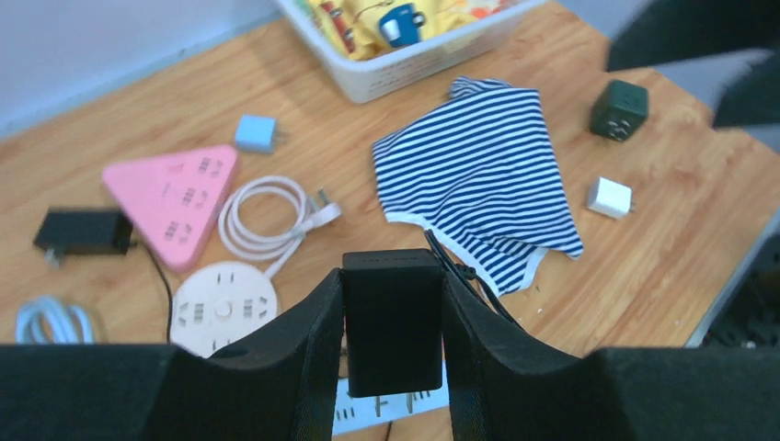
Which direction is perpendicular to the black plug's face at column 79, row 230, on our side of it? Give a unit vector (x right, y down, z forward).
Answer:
[0.10, -0.46, -0.88]
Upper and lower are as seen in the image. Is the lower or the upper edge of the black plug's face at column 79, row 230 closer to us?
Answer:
lower
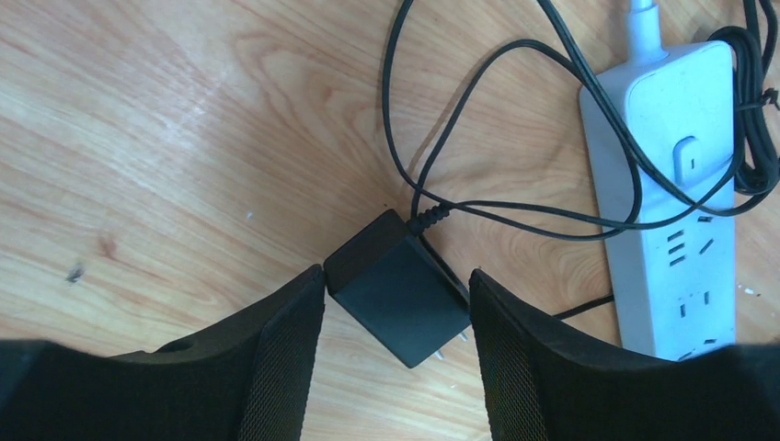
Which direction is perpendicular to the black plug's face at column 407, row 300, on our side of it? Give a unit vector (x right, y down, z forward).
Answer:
[0.19, 0.35, -0.92]
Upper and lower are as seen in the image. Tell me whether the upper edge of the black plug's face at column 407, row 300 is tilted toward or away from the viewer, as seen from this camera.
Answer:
toward
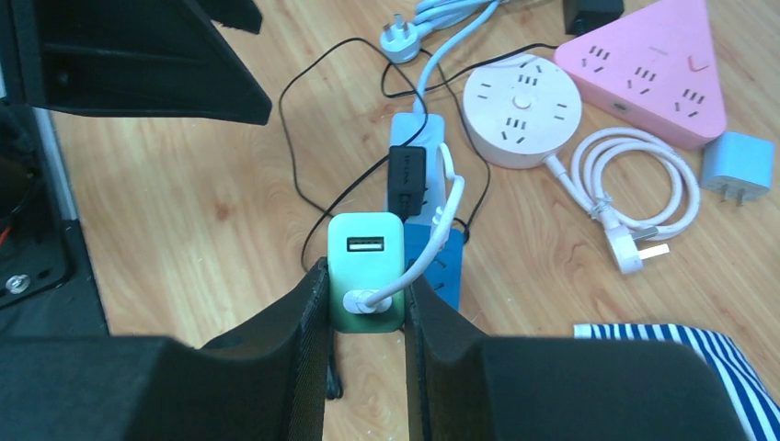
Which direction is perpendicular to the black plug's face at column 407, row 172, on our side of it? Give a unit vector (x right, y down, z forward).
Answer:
[-0.05, -0.31, -0.95]
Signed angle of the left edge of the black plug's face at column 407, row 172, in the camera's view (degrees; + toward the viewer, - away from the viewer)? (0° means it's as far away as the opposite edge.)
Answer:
0
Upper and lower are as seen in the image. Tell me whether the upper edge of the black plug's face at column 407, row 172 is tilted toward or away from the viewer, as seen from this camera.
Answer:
away
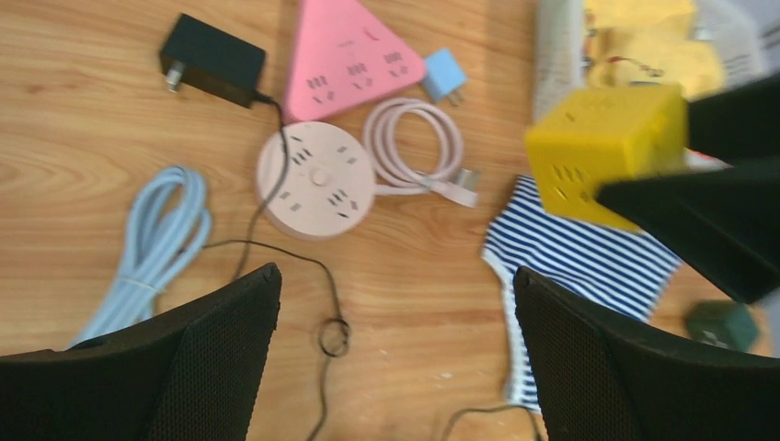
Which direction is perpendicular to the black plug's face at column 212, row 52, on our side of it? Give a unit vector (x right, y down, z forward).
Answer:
[0.40, -0.24, -0.89]
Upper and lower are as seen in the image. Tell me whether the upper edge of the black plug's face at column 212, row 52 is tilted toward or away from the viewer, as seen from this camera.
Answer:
away
